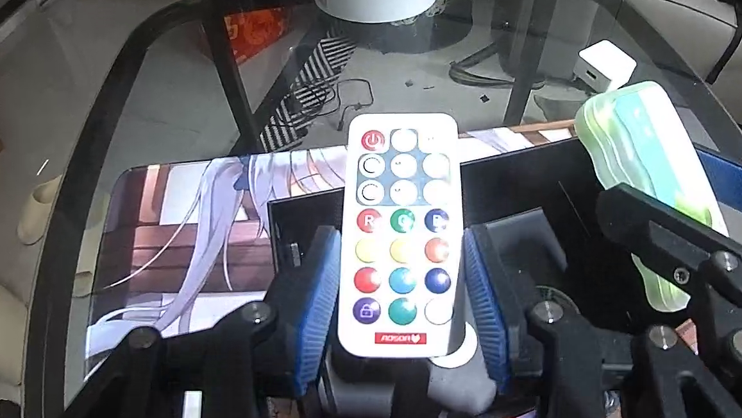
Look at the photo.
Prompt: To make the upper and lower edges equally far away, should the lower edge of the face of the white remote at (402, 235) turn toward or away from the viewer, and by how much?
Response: Turn it away from the viewer by 13°.

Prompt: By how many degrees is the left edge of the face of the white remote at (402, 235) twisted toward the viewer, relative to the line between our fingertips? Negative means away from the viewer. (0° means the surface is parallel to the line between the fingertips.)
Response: -2

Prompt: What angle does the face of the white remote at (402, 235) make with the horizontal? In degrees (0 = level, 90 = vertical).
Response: 15°.

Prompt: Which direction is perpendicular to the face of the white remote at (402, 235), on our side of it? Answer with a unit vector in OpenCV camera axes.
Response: x=-0.09, y=-0.29, z=-0.95

